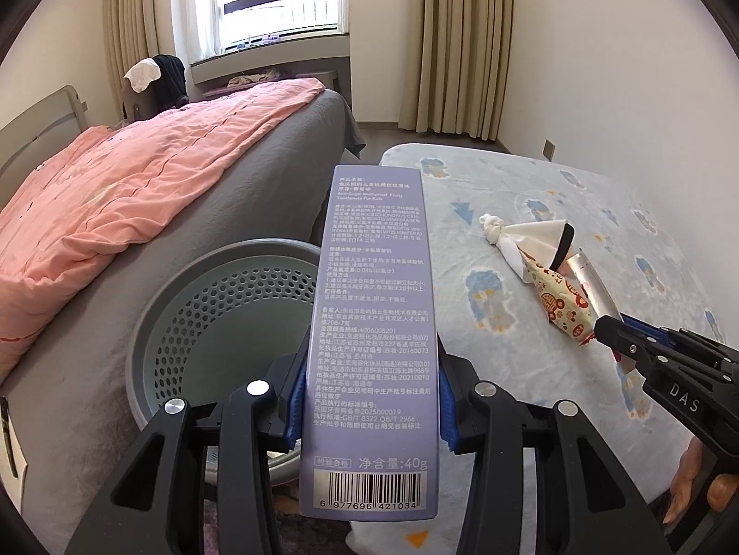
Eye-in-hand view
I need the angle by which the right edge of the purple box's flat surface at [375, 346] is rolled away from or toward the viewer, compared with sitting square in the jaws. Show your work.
Normal (right, down, forward): (0.04, -0.49, -0.87)
Line between the fingertips: (1.00, 0.01, 0.01)
Result: 2 deg away from the viewer
